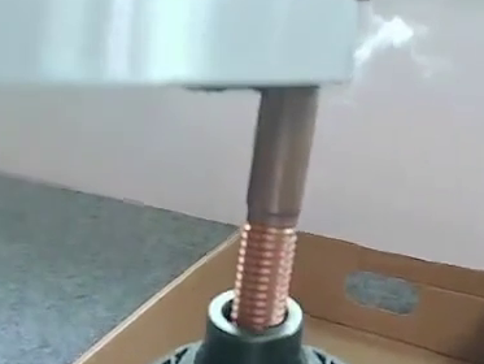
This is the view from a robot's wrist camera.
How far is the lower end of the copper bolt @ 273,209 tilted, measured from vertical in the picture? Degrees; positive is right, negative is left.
-8
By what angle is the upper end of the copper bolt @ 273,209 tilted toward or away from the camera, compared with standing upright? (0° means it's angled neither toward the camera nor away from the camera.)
away by 7 degrees
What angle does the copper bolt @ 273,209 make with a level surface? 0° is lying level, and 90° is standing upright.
76 degrees
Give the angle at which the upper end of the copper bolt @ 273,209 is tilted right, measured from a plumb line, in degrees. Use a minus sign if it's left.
12
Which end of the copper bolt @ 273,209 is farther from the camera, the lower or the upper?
lower
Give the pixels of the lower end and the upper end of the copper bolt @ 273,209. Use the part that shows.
255,332 and 291,84
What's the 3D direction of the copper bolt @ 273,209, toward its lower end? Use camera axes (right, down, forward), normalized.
(-0.13, 0.96, 0.25)
